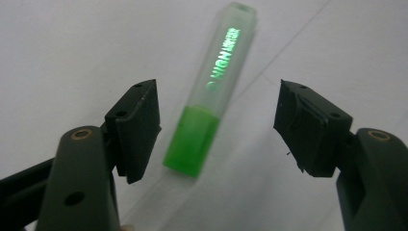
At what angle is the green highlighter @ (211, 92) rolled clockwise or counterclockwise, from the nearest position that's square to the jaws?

25° clockwise.

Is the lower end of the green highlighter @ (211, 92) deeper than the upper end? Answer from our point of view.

No.

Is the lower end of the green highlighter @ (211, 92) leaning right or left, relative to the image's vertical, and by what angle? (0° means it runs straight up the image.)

22° left.

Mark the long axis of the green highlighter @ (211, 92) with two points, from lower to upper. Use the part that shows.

(179, 171) and (247, 6)

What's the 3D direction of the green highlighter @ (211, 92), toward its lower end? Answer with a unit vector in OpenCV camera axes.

(-0.38, 0.91, -0.16)

